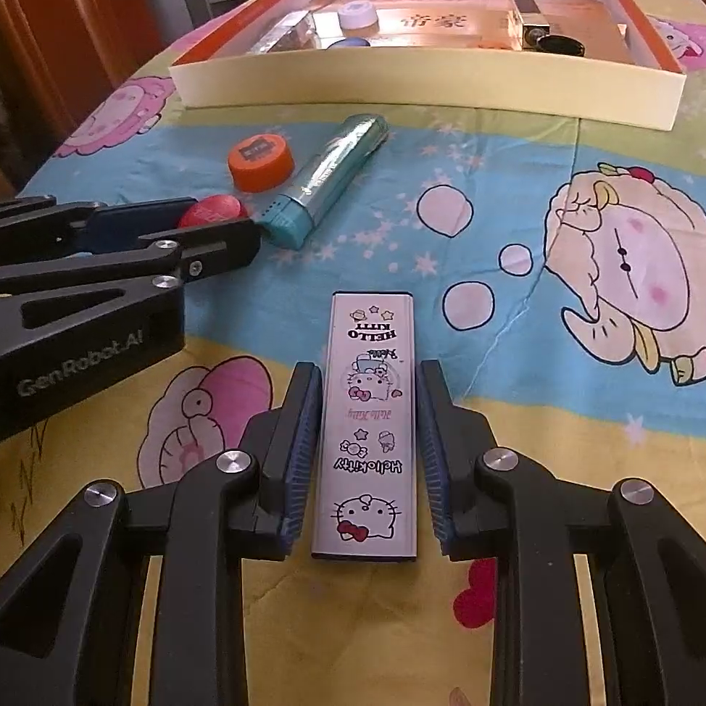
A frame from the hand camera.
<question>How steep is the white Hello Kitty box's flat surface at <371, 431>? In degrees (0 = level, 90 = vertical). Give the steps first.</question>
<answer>Normal (right, down, forward): [-0.06, -0.46, -0.89]
Up: [-0.16, -0.47, -0.87]
Result: 6 deg</answer>
